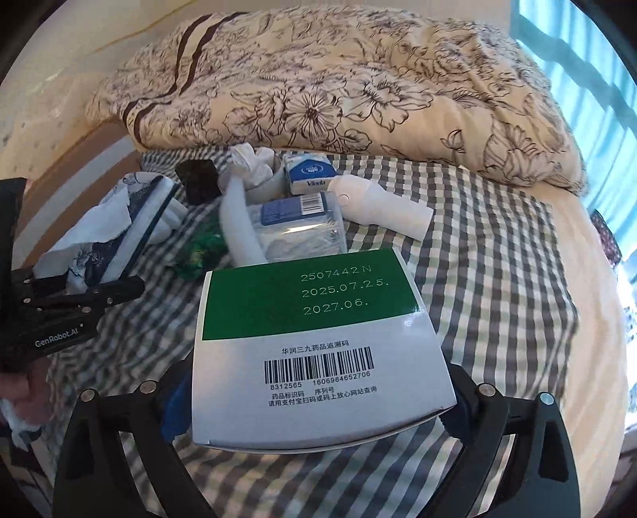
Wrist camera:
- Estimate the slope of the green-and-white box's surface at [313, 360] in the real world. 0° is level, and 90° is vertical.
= 7°
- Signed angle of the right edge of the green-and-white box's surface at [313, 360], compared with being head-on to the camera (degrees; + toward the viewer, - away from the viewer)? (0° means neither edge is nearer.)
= 4
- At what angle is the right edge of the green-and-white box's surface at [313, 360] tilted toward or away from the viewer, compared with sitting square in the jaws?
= 3° toward
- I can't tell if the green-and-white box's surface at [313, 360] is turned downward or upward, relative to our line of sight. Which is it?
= Up
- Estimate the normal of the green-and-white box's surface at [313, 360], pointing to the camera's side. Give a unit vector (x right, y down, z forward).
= x=-0.04, y=-0.67, z=-0.74
